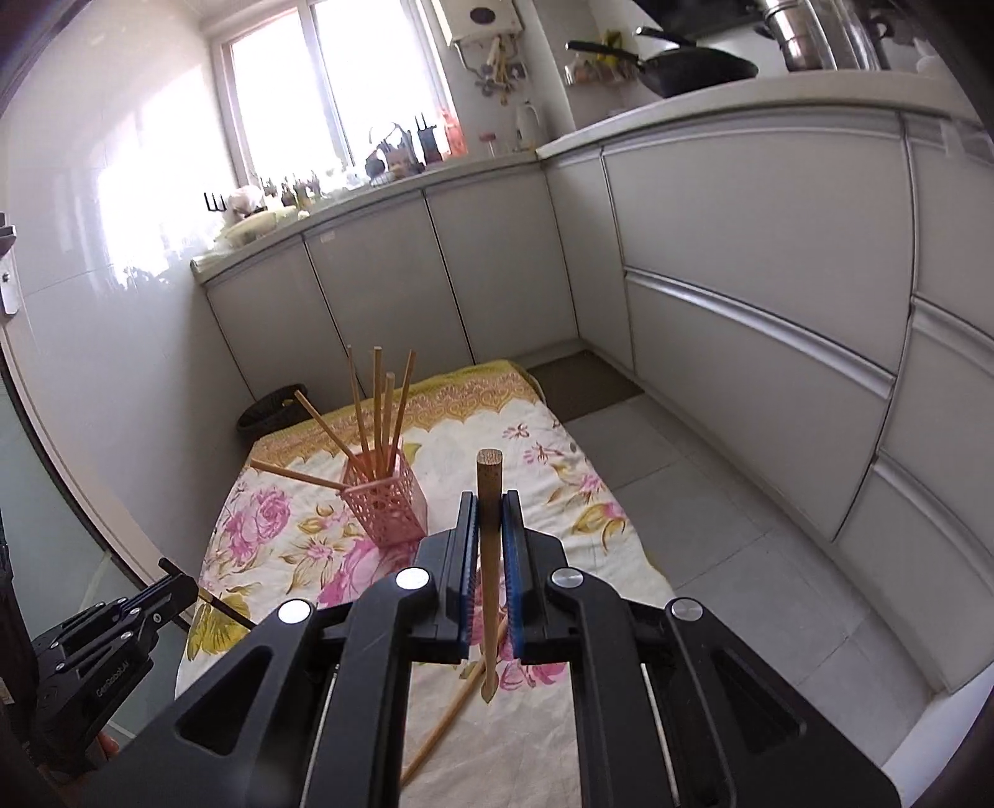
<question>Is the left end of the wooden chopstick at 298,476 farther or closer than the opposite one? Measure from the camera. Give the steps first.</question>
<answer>Ends: left 249,462; right 347,488
Axis, right to left (right, down, forward): [-0.51, -0.33, -0.79]
Result: Closer.</answer>
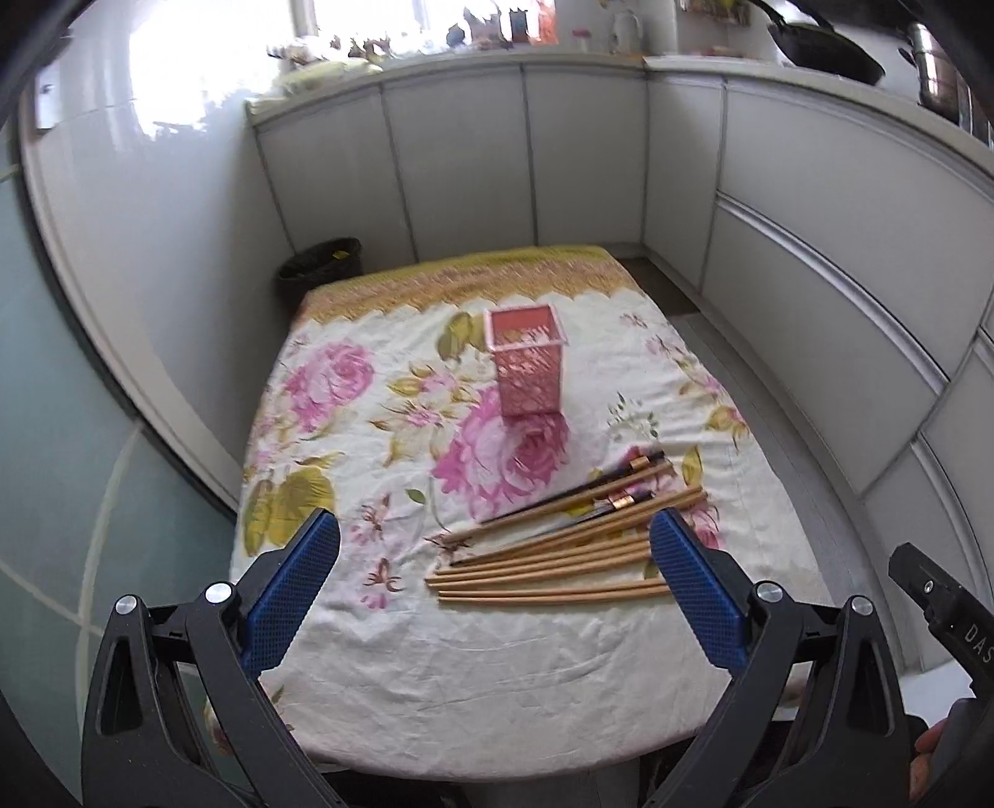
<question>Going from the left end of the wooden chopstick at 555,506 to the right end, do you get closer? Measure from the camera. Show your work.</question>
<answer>Ends: right 669,464; left 438,541
Axis, left to right (right, down, forward): [0.96, -0.26, 0.12]
Result: No.</answer>
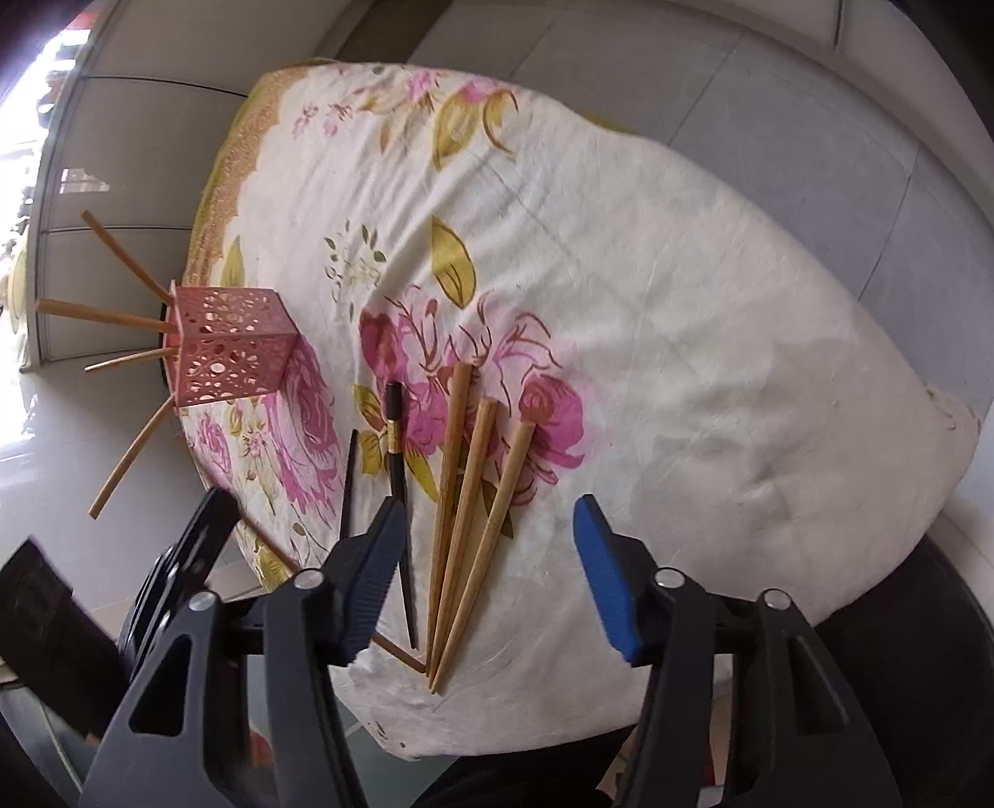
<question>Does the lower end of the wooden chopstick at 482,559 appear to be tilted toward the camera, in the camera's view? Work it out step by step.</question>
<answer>Ends: lower 434,693; upper 528,421
Axis, upper to lower (right, down, forward): [-0.26, 0.92, 0.29]
Result: No.</answer>
